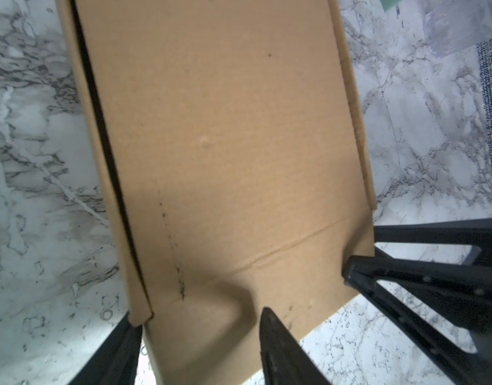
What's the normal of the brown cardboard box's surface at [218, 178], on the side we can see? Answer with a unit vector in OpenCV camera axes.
[0.59, -0.06, -0.80]

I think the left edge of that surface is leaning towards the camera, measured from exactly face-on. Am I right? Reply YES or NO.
YES

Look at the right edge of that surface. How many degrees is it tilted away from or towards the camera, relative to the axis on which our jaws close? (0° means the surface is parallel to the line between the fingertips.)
Away by 23 degrees.

